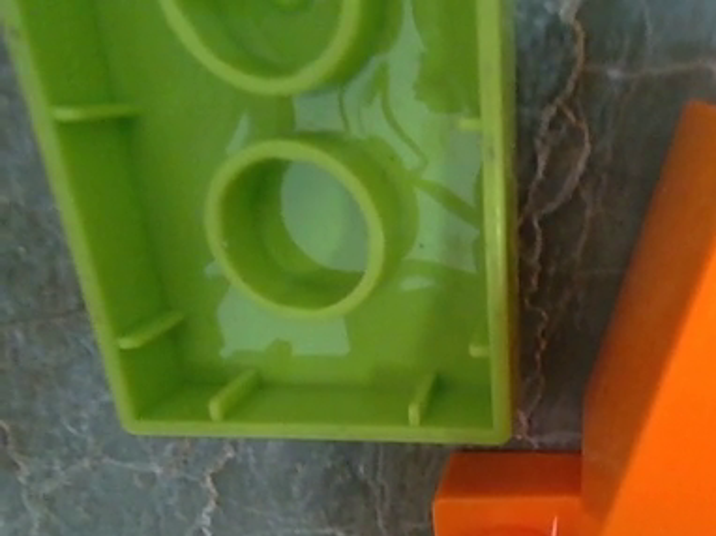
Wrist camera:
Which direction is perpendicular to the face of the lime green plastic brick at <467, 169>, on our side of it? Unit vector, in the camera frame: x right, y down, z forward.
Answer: x=-0.35, y=0.16, z=-0.92
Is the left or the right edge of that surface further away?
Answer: The left edge
